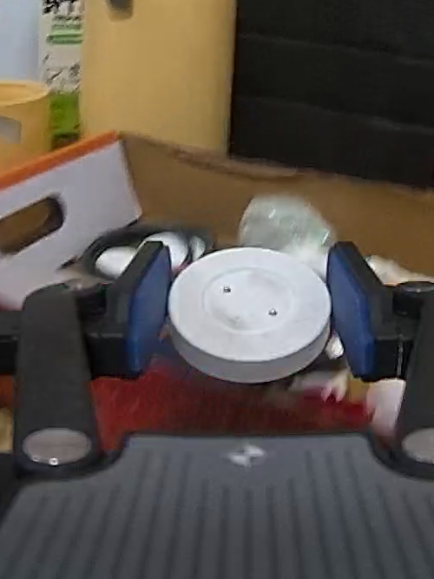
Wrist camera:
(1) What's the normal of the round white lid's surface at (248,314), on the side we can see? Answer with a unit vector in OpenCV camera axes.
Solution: (-0.10, -0.54, -0.84)
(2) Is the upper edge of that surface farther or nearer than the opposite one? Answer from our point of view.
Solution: farther
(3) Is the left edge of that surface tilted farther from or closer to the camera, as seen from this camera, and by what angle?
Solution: farther by 4 degrees
